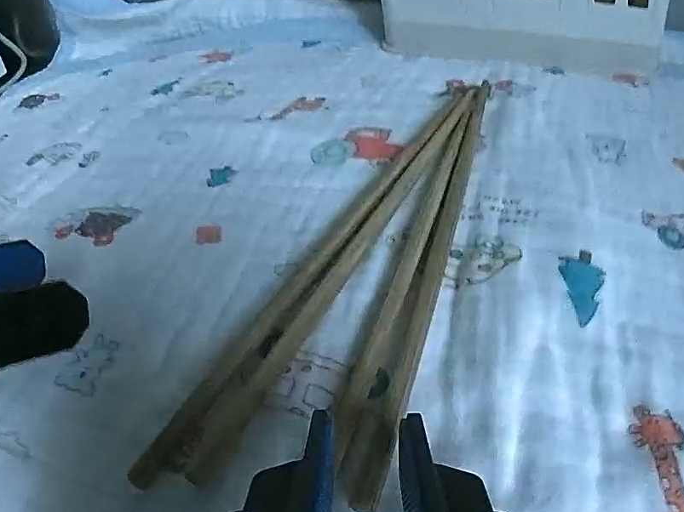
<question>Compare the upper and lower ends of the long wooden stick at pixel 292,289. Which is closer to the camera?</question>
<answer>Lower.</answer>
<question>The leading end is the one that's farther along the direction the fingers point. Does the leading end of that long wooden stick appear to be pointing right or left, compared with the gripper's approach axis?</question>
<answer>Right.</answer>
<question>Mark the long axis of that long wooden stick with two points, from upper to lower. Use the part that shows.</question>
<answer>458,100 and 133,484</answer>
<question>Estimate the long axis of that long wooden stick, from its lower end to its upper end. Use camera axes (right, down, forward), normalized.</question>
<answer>(0.53, -0.64, 0.55)</answer>
